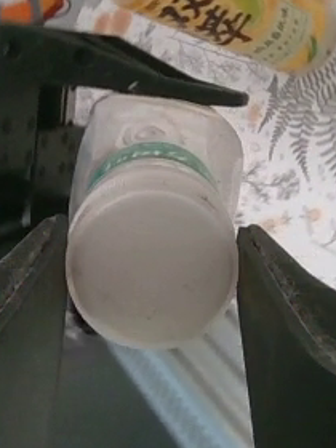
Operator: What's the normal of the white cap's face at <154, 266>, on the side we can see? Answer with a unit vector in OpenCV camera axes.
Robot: (0.05, 0.34, -0.94)
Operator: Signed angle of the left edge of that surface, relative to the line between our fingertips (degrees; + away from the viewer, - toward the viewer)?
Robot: -2
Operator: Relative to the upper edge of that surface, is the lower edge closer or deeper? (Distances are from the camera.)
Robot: deeper
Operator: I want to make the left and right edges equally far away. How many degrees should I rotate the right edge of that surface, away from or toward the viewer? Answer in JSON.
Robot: {"turn": "toward", "degrees": 2}
